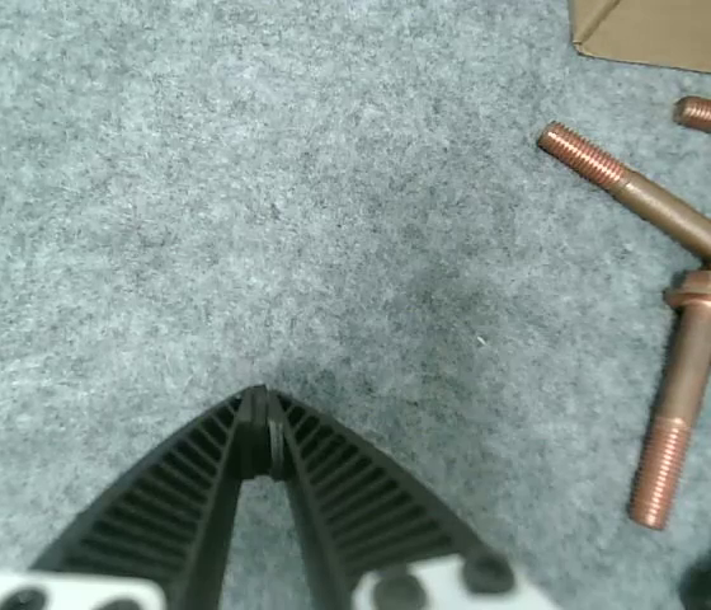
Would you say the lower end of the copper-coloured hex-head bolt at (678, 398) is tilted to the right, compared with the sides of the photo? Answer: No
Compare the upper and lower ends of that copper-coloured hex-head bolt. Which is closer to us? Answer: Lower
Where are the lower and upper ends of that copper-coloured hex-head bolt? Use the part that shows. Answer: (649, 527) and (706, 270)
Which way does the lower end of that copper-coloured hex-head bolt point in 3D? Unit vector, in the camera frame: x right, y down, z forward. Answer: (-0.34, 0.90, -0.27)
